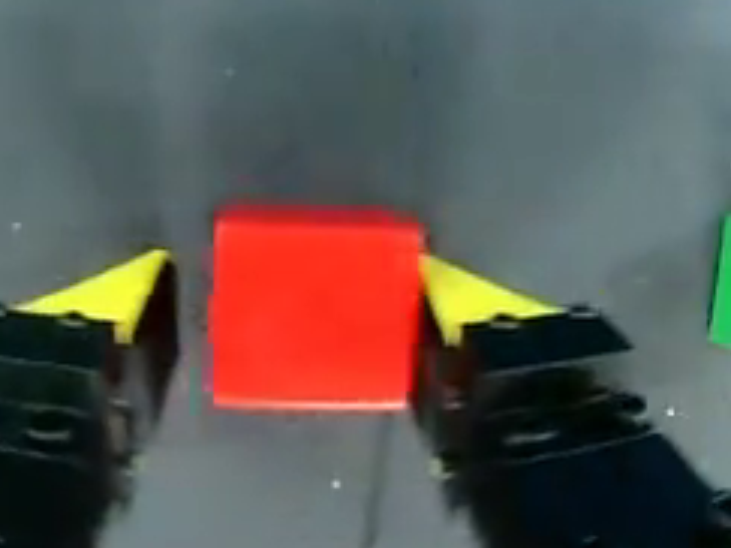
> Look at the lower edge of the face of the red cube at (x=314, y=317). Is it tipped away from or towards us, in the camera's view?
Away from us.
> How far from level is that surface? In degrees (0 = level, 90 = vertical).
2°.
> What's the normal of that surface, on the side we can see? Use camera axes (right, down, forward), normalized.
x=0.11, y=0.21, z=-0.97
